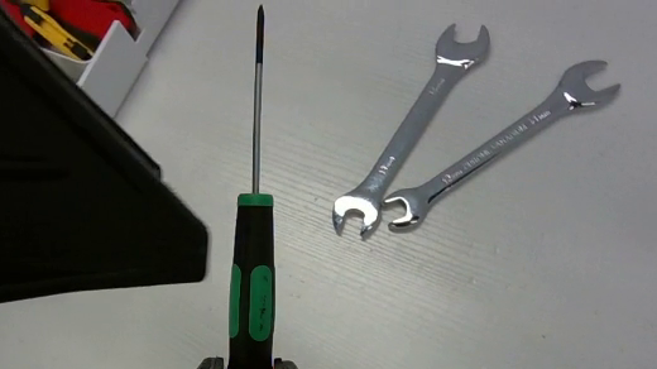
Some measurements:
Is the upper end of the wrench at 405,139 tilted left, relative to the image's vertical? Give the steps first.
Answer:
Ends: upper 478,23; lower 343,236
Result: No
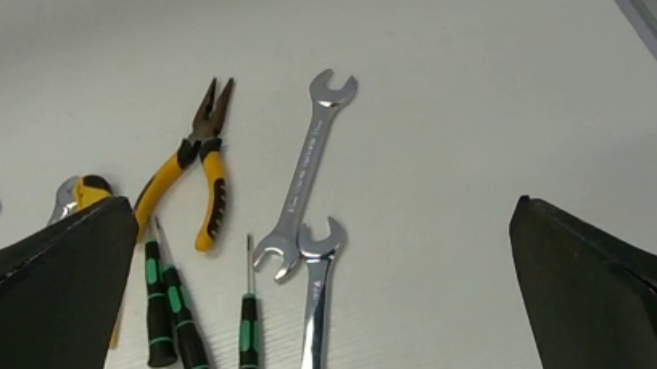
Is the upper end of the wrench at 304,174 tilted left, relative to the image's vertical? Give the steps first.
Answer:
Ends: upper 338,72; lower 269,280
Result: No
